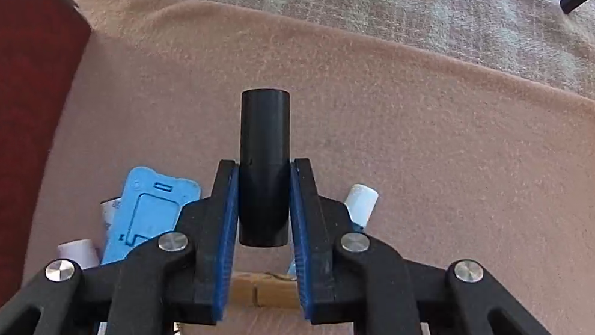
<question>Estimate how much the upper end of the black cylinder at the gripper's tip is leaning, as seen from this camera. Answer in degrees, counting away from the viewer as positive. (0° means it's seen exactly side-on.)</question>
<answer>4</answer>
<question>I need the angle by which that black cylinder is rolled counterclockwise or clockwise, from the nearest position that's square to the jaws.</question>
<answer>0°</answer>
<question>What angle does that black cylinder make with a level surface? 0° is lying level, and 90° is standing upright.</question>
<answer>5°</answer>
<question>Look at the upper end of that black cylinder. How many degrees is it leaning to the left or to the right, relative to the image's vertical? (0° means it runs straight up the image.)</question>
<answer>0°</answer>
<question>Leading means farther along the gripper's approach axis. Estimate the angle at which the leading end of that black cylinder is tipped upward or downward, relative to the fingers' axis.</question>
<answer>57° upward</answer>
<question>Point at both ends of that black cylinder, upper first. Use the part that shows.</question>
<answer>(264, 89) and (264, 247)</answer>
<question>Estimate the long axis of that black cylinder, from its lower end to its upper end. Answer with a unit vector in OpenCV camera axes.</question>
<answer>(-0.01, -1.00, 0.07)</answer>
